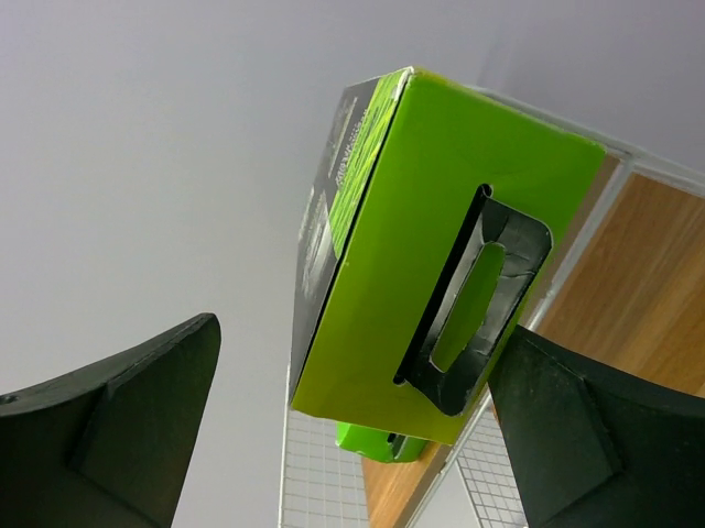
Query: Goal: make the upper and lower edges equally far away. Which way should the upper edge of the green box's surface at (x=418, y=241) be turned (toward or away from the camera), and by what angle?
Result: Turn it 17° away from the camera.
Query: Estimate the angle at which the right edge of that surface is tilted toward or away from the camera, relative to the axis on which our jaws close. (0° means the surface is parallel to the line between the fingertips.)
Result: 1° away.
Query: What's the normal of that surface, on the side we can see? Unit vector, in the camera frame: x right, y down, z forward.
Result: x=0.03, y=0.34, z=-0.94
